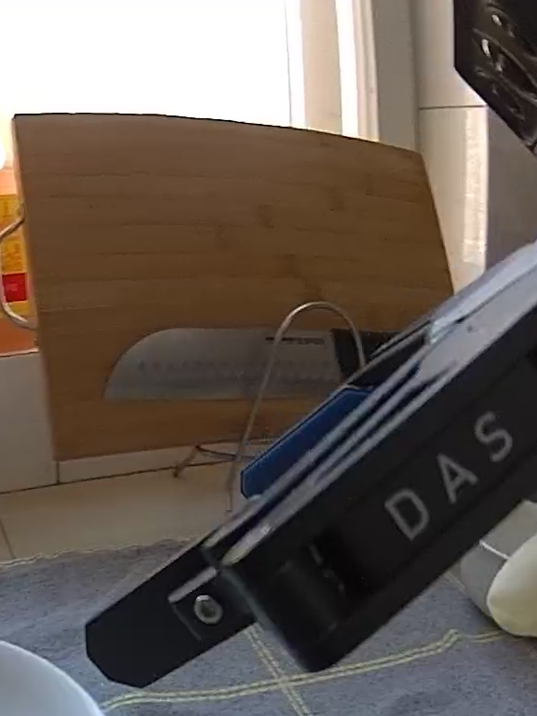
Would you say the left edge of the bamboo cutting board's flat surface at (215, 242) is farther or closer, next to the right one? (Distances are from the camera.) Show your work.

Normal (right, down, forward): x=0.47, y=-0.20, z=-0.86
Result: Closer

